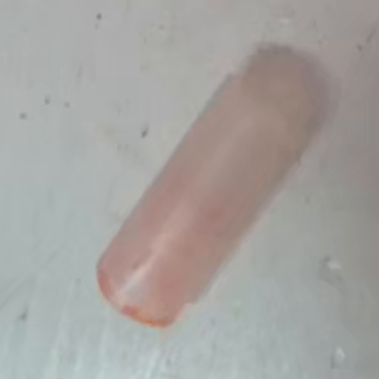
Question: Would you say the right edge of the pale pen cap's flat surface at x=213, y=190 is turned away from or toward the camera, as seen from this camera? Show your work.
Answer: Normal (right, down, forward): x=-0.40, y=0.12, z=-0.91
Result: toward

